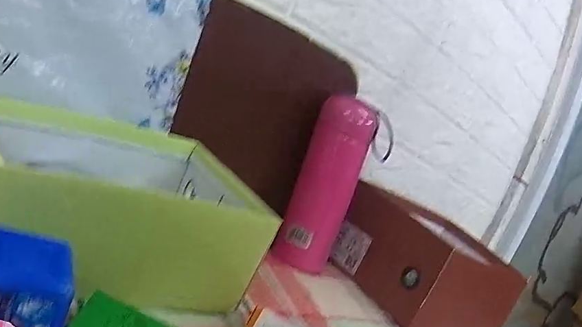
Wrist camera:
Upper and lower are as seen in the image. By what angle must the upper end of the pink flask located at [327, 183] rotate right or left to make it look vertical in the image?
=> turn it 18° left
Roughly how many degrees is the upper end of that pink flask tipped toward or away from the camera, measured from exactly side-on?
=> 6° toward
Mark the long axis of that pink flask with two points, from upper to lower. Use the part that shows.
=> [352, 97] and [297, 269]
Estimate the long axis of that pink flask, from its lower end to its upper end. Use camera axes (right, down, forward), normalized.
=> x=0.31, y=-0.95, z=-0.09
